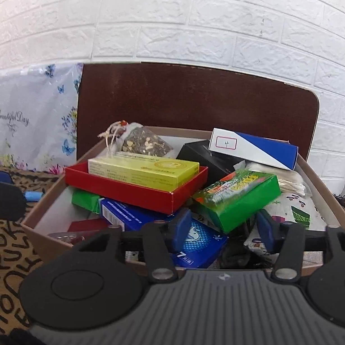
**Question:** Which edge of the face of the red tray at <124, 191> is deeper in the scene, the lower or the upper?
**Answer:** lower

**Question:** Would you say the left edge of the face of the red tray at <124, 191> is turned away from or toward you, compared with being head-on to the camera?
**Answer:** away

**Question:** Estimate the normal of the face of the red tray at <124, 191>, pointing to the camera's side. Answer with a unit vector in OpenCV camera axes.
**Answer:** x=-0.42, y=0.18, z=-0.89

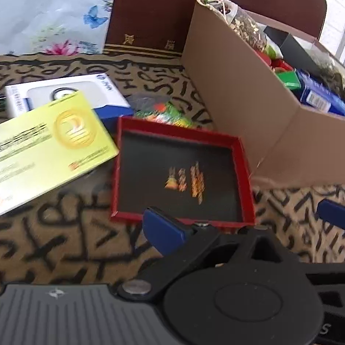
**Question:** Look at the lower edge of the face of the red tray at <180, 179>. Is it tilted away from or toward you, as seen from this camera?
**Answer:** toward

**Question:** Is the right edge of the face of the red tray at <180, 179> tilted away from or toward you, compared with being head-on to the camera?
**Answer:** away

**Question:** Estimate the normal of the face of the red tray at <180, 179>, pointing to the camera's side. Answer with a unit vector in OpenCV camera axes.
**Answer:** x=0.36, y=-0.49, z=-0.79

